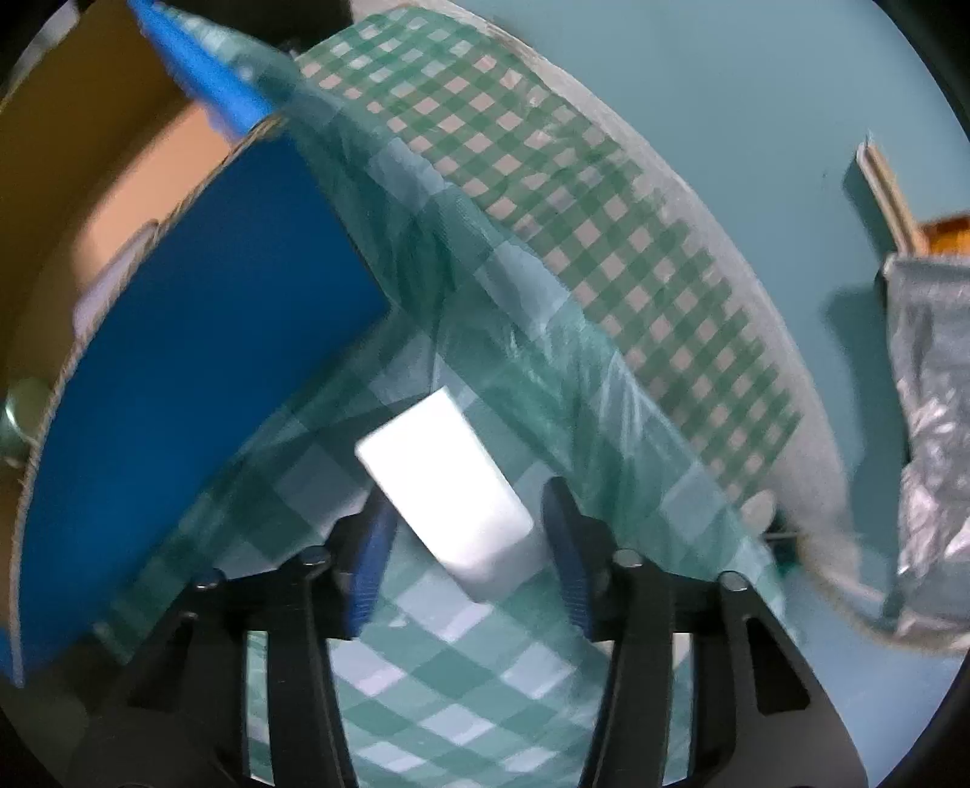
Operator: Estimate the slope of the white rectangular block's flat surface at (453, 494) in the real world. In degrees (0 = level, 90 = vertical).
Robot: 4°
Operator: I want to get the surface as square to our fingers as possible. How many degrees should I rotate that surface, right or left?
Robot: Turn it left by 5°
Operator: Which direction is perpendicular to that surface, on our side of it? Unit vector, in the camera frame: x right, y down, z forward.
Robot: x=0.13, y=-0.02, z=-0.99
